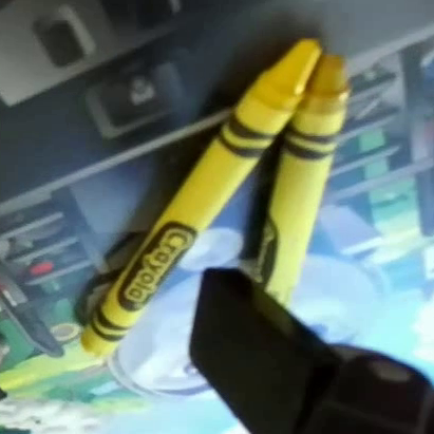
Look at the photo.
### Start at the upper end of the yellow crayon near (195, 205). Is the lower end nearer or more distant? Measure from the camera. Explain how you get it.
Ends: lower (88, 352); upper (314, 41)
Axis, upper to lower (right, down, forward): x=-0.49, y=0.71, z=0.51
Result: more distant

